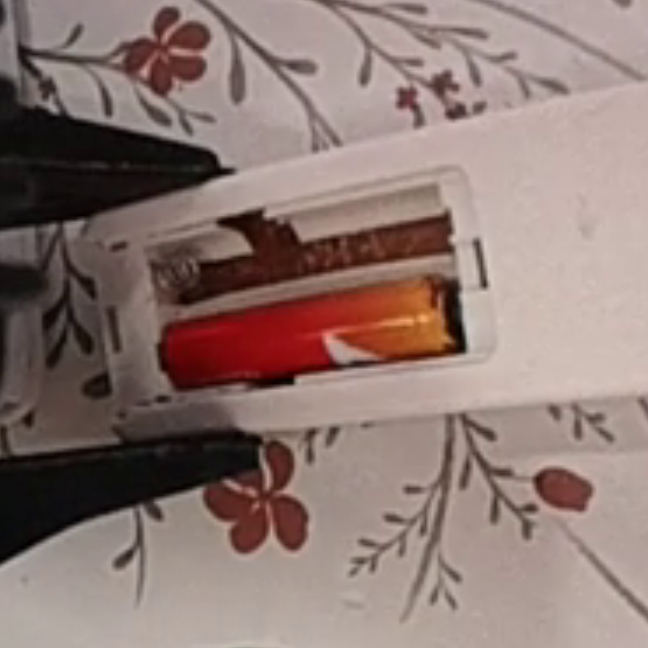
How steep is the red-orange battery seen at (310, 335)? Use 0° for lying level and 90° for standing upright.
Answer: 4 degrees
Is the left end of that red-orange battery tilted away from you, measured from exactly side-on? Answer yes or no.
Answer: yes
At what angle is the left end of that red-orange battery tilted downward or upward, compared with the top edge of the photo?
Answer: down by 10 degrees
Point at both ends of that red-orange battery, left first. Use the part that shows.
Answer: (162, 362) and (458, 311)
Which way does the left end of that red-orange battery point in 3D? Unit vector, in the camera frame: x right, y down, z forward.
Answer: x=-0.89, y=0.17, z=0.41
